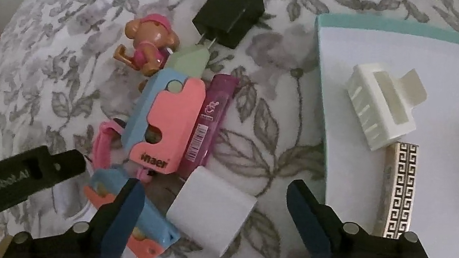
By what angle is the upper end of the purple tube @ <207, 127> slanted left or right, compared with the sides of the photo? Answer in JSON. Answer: {"direction": "right", "degrees": 22}
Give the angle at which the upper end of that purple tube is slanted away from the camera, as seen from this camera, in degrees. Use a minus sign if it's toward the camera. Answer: 12
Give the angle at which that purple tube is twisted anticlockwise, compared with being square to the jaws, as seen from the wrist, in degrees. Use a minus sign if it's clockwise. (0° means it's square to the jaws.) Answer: -23
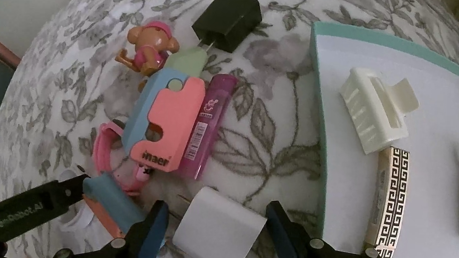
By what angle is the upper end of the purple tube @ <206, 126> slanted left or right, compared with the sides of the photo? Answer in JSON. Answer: {"direction": "right", "degrees": 20}
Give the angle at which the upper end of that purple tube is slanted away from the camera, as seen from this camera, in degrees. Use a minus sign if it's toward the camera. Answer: 14
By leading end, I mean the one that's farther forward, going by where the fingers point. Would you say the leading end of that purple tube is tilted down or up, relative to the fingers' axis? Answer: up
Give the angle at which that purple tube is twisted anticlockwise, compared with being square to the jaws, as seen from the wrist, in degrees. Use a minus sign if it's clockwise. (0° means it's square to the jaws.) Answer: -20
